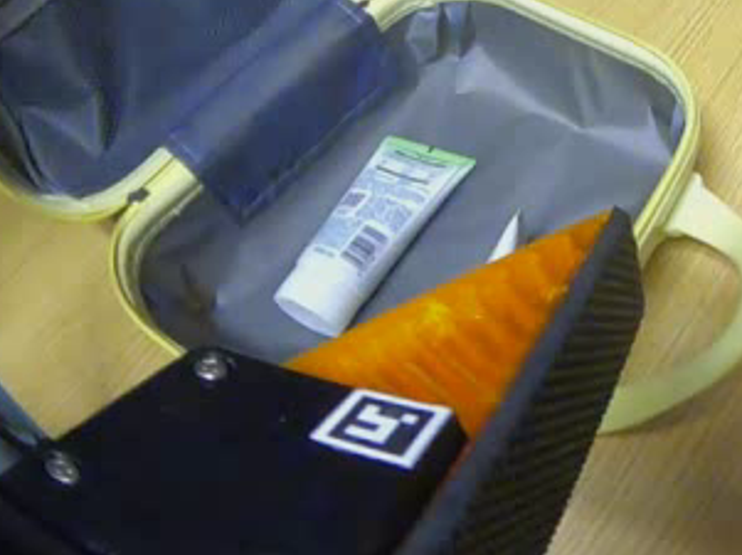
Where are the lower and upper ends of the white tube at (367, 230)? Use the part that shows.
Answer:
(301, 324) and (438, 136)
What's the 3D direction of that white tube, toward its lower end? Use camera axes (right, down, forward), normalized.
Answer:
[-0.50, 0.78, -0.37]
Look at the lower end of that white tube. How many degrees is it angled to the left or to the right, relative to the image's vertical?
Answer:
To the left by 36 deg
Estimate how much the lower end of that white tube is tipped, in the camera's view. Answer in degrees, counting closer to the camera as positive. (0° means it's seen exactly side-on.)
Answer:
26
